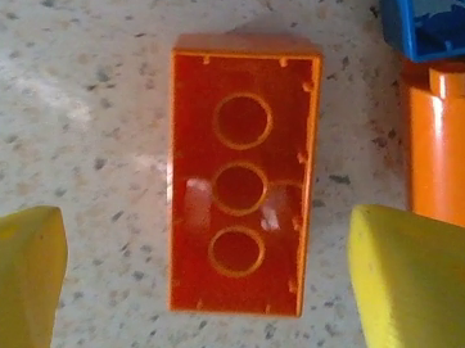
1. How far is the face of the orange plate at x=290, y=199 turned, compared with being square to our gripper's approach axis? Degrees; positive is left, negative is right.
6
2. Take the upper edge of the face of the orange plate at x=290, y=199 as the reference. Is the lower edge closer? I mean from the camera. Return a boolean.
false
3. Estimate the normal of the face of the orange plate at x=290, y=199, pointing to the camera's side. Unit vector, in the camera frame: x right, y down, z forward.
[-0.05, 0.45, -0.89]
